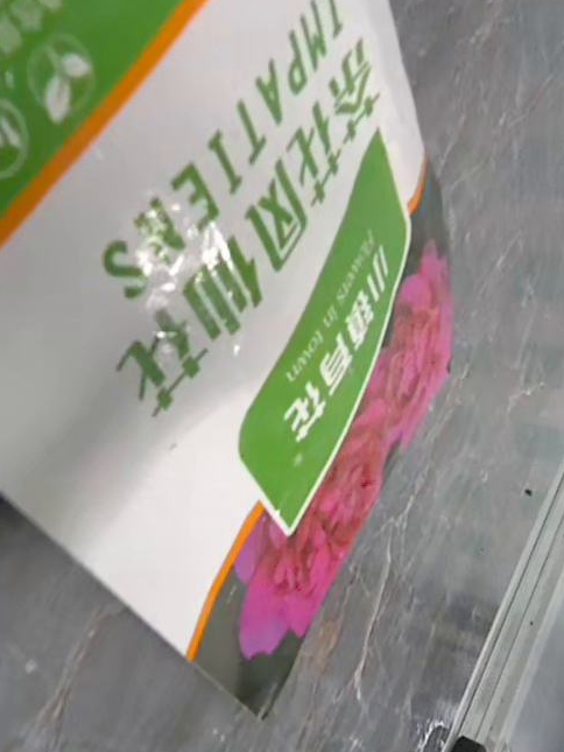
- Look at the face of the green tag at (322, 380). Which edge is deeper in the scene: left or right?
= the right edge
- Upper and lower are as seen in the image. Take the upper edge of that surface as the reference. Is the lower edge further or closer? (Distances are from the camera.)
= further
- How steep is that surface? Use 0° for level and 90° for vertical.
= 3°
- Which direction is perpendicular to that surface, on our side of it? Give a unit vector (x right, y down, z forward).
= [0.82, 0.24, -0.52]
